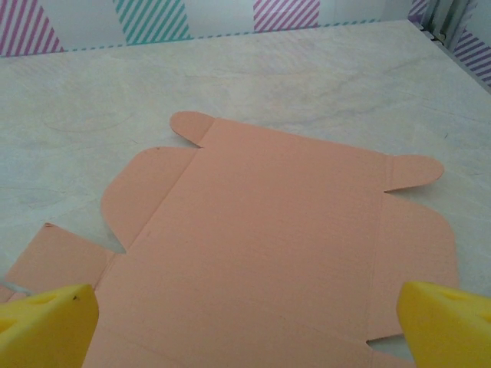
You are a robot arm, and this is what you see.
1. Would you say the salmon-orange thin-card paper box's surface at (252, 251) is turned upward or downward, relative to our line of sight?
up
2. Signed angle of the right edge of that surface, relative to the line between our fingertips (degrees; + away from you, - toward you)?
-3
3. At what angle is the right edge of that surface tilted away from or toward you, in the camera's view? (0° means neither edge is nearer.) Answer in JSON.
{"direction": "toward", "degrees": 2}
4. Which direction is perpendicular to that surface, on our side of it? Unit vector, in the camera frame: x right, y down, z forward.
[-0.05, -0.66, -0.75]
